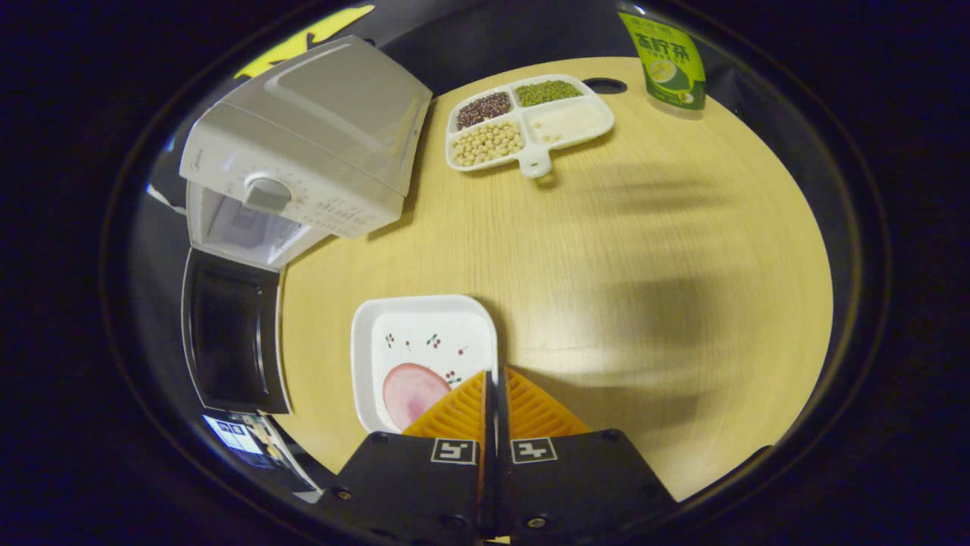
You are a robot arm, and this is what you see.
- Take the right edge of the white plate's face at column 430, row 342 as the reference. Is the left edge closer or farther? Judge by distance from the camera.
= farther
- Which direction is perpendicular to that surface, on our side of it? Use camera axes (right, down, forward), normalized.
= (-0.41, -0.26, -0.88)
